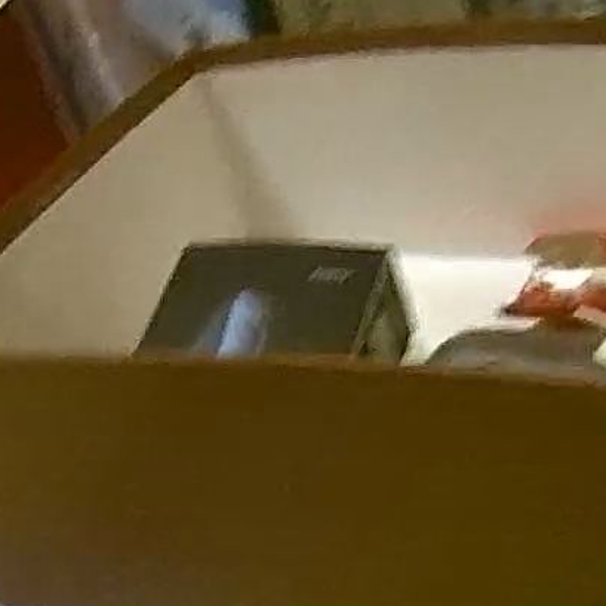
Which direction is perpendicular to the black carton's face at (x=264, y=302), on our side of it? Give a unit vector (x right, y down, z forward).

(-0.26, -0.67, -0.69)

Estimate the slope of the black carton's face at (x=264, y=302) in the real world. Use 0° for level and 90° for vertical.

15 degrees

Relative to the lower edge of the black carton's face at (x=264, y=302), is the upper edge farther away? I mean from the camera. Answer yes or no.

Yes

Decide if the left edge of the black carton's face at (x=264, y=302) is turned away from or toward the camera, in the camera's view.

Away

